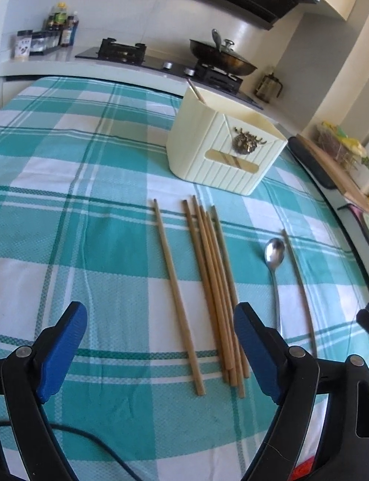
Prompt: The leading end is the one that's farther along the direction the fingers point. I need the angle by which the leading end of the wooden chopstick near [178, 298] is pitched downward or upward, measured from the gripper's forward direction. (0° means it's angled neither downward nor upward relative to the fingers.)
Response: 41 degrees up

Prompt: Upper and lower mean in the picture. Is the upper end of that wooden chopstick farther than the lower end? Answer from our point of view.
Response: Yep

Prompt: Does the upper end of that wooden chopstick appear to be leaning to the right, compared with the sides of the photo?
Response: Nope

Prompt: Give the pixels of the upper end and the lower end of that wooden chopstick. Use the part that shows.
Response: [153, 199] and [200, 395]

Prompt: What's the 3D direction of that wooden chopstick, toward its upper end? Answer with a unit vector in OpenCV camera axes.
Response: [-0.25, -0.81, 0.54]

